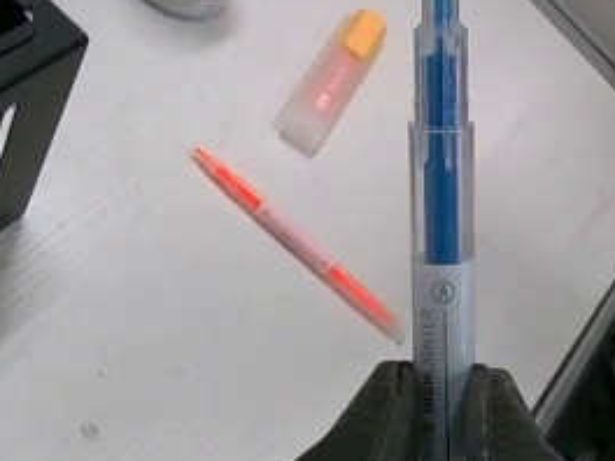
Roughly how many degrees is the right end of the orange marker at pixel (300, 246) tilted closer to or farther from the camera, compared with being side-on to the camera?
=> 0 degrees
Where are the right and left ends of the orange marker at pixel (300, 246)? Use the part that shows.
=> (404, 337) and (191, 150)
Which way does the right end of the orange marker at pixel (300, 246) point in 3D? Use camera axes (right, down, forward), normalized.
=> [0.74, 0.67, -0.01]
